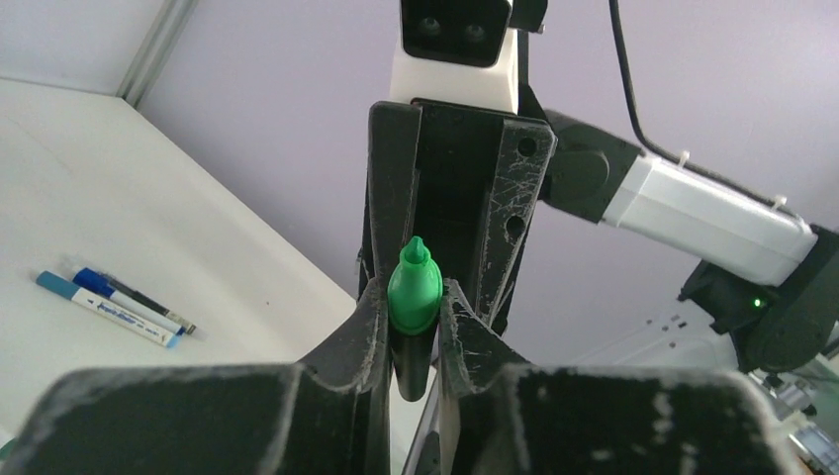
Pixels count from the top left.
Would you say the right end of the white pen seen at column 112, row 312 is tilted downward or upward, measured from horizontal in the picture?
Downward
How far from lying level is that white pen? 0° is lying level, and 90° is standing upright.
0 degrees
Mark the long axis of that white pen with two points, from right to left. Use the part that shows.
column 175, row 343 and column 38, row 276
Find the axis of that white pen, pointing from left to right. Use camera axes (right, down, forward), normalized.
(0.78, 0.55, 0.30)
